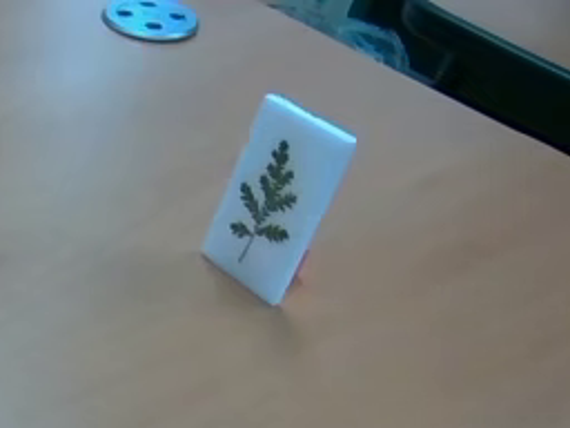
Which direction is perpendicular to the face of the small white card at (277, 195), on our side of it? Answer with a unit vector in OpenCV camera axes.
x=-0.53, y=0.21, z=-0.82
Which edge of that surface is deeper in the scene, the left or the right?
The left edge.
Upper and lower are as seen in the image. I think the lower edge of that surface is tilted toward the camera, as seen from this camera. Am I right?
No.
